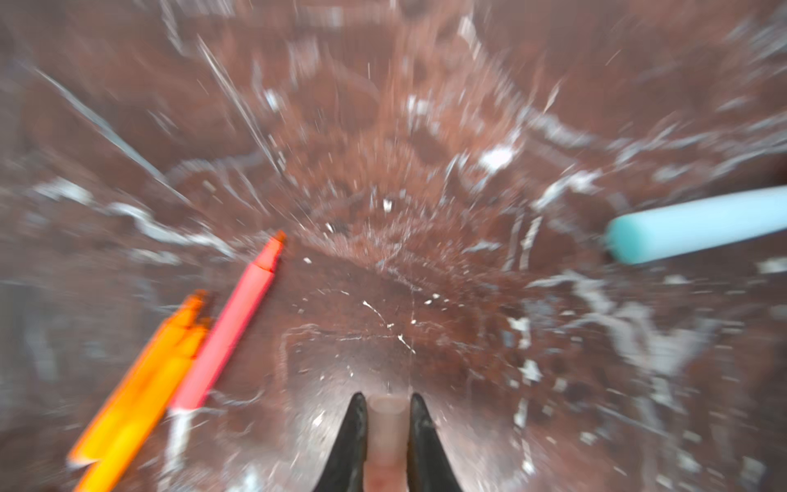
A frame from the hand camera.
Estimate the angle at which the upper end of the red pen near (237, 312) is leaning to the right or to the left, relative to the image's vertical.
30 degrees right.
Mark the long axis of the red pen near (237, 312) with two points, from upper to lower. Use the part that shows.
(283, 232) and (180, 413)
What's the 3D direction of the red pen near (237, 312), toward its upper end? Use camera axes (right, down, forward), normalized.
[0.48, -0.87, 0.14]
